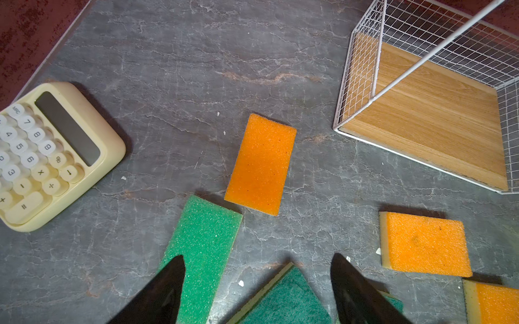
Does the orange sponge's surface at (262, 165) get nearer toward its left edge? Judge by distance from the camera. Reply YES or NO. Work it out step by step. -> Normal (right, down, forward): (0.16, -0.24, -0.96)
Result: YES
